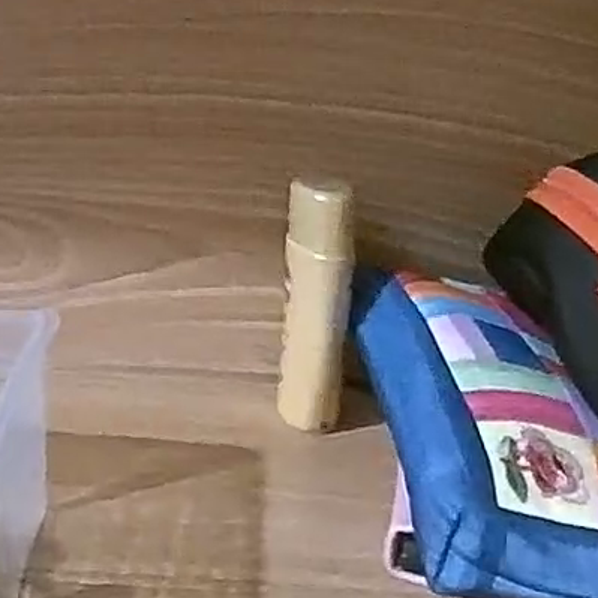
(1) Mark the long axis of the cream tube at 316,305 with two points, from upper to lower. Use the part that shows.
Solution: 321,180 and 307,431
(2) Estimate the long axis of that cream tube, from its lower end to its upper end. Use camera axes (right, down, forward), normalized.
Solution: x=0.07, y=-0.94, z=-0.32
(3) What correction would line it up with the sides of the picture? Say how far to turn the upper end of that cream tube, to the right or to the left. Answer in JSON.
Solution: {"turn": "left", "degrees": 3}
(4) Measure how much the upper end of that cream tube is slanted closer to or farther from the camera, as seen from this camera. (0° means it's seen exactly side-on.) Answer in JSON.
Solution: {"direction": "closer", "degrees": 19}
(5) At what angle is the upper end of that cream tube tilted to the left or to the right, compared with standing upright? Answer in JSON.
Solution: {"direction": "left", "degrees": 1}
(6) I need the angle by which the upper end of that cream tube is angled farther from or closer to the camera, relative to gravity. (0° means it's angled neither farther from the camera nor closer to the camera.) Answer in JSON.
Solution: {"direction": "closer", "degrees": 1}
